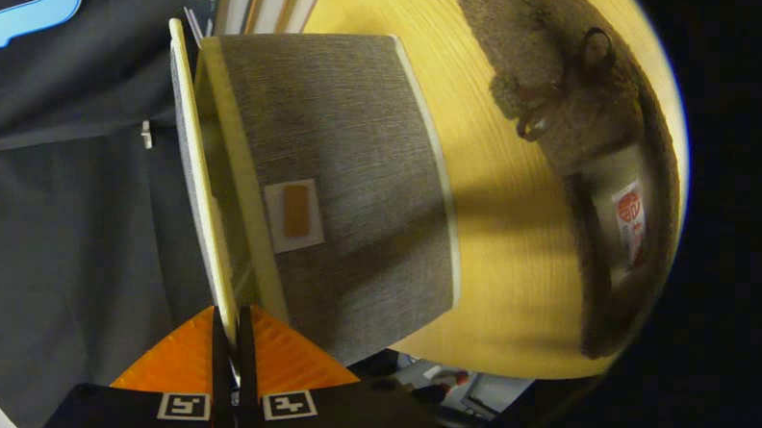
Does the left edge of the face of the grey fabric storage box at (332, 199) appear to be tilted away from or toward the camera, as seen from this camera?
toward the camera
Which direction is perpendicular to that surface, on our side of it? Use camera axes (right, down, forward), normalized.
[0.65, -0.01, -0.76]
